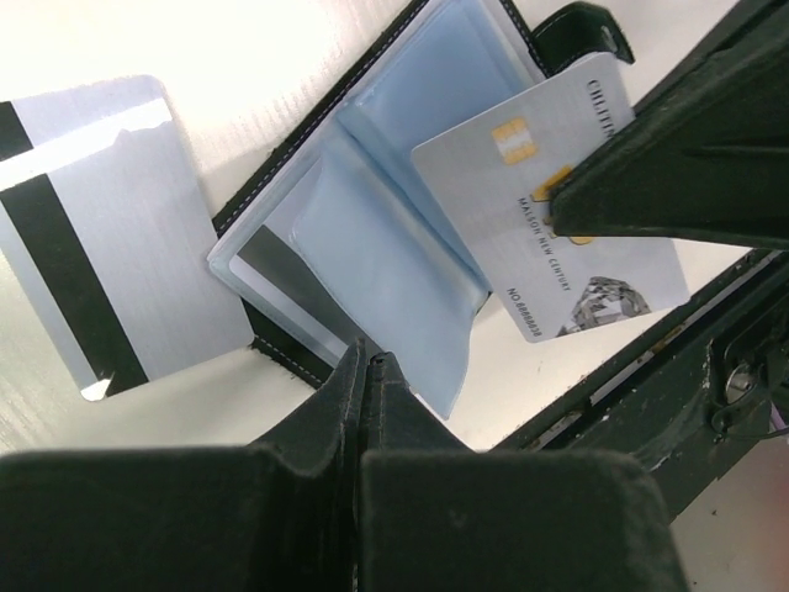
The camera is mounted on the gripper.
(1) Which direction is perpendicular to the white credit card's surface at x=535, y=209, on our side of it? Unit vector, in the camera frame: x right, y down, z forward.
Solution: [-0.16, 0.66, -0.73]
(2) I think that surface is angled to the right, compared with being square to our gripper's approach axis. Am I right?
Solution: no
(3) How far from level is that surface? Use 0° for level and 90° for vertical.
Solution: 46 degrees
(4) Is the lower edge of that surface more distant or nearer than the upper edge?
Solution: more distant
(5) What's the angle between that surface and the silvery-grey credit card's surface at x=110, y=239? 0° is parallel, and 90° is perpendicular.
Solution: 46 degrees
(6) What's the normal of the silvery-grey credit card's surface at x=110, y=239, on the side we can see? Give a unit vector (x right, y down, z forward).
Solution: [0.45, 0.21, -0.87]
